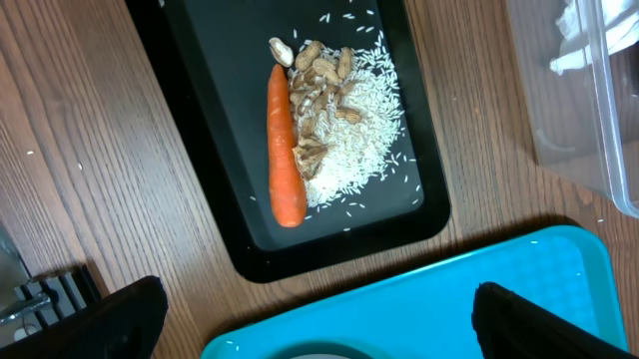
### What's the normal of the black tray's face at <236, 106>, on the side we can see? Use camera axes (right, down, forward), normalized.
[-0.02, 0.24, -0.97]

